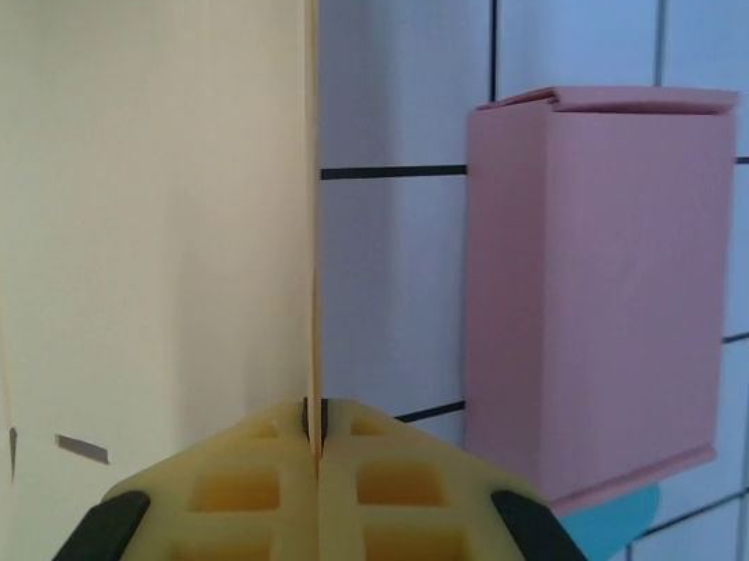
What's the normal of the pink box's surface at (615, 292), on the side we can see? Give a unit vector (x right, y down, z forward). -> [0.49, 0.17, -0.85]
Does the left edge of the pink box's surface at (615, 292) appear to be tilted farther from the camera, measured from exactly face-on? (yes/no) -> no
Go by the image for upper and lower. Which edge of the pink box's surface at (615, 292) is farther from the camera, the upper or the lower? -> the lower edge
